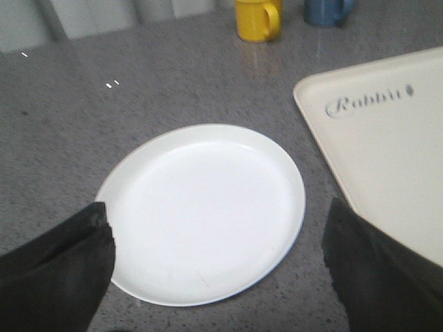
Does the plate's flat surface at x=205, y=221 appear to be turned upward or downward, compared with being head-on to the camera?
up
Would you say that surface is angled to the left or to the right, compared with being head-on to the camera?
left
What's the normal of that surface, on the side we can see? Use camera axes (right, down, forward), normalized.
[-0.15, -0.65, -0.75]
